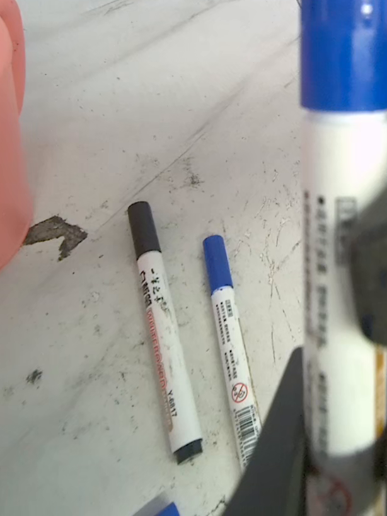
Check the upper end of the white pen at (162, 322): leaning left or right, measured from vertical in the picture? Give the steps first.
Ends: upper (137, 202); lower (190, 458)
Result: Left
